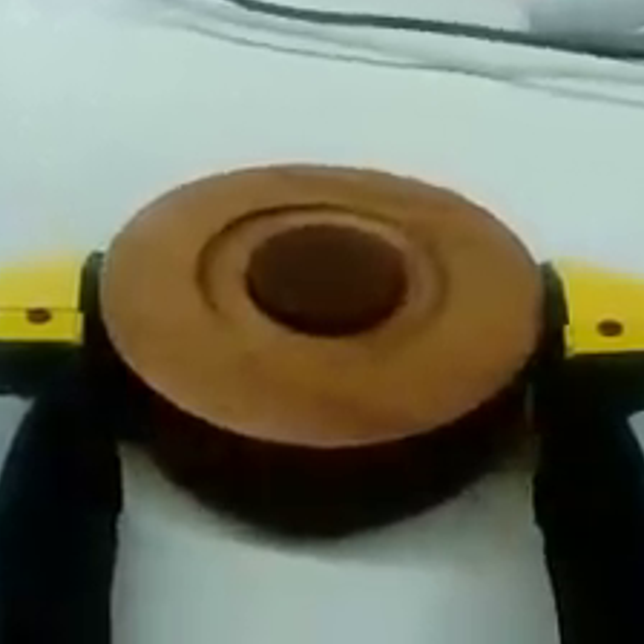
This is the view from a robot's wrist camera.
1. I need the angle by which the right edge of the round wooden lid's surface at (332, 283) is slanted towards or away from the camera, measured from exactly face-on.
3 degrees away.
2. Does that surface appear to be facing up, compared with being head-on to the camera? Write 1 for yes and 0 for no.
1
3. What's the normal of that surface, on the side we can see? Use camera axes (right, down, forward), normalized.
[0.03, -0.60, -0.80]
